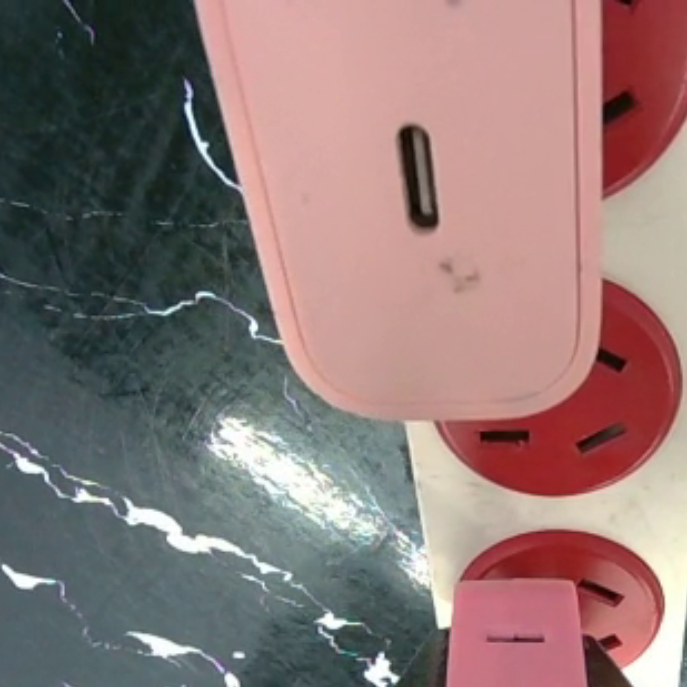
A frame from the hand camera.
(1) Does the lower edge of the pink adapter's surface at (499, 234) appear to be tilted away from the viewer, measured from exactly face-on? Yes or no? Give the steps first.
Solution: Normal (right, down, forward): [-0.21, 0.46, -0.86]
Result: yes
